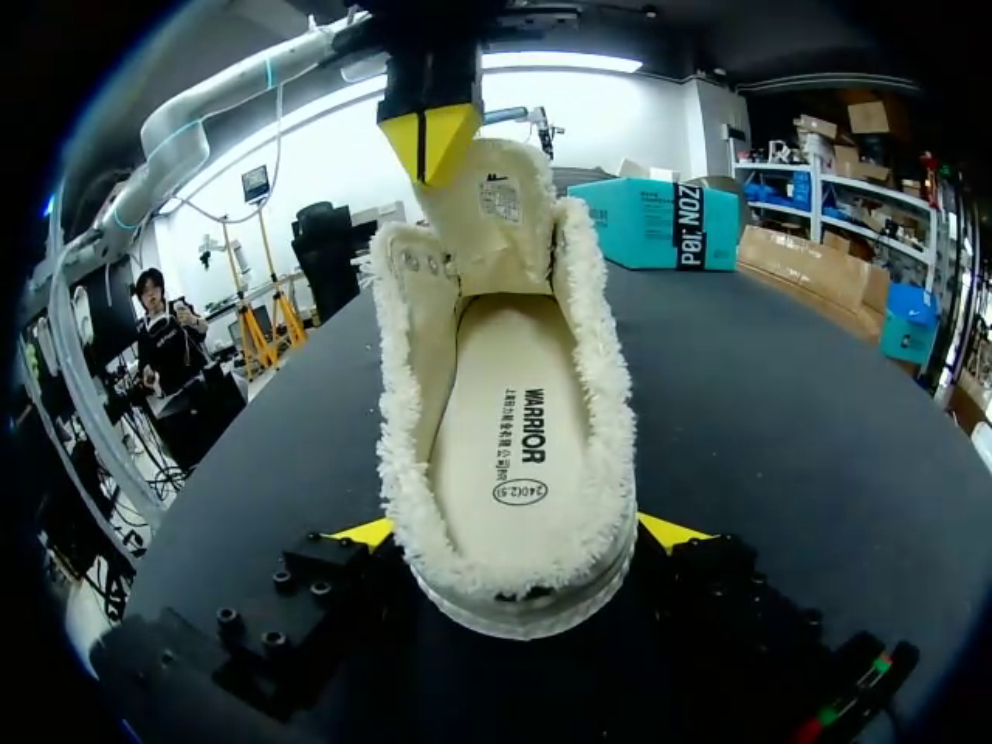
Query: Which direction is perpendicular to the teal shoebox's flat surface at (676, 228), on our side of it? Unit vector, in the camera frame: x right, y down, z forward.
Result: x=0.06, y=0.49, z=-0.87
